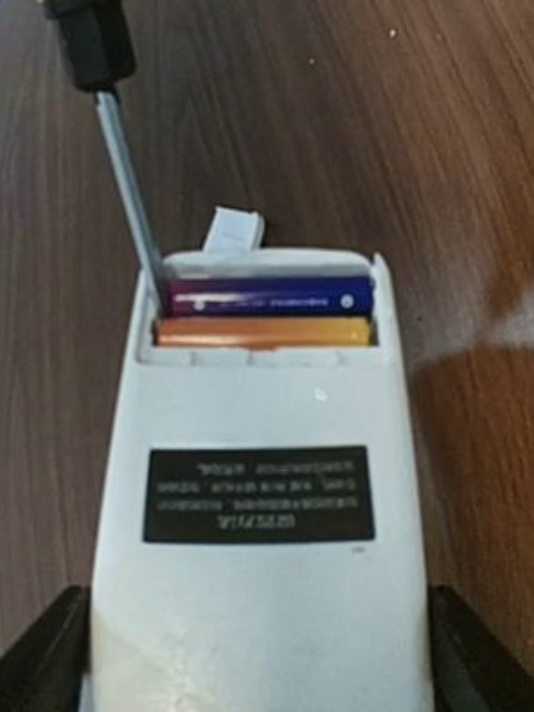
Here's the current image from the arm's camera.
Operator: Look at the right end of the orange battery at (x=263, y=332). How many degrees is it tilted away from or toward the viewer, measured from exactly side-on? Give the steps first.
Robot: Ends: right (x=369, y=333); left (x=157, y=331)
Axis, left to right (right, down, forward): x=1.00, y=0.01, z=-0.02
Result: 2° toward
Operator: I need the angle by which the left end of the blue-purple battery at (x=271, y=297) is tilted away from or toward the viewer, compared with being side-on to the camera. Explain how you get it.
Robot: Ends: left (x=169, y=298); right (x=373, y=296)
Axis, right to left (right, down, forward): x=-1.00, y=0.00, z=0.03
Result: 1° away
